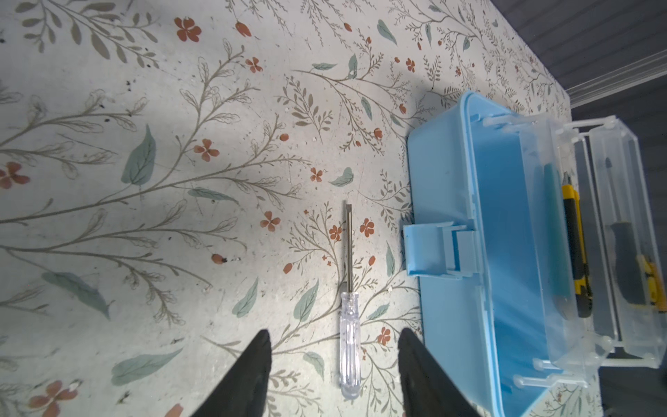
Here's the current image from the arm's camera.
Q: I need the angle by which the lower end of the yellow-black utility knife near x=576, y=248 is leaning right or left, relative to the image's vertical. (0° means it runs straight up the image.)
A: 7° right
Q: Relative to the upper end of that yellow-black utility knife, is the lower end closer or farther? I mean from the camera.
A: closer
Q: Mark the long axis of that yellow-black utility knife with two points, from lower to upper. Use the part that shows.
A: x=585, y=317 and x=569, y=184
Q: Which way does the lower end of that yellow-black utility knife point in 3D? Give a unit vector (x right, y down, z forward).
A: x=-0.19, y=0.93, z=-0.31
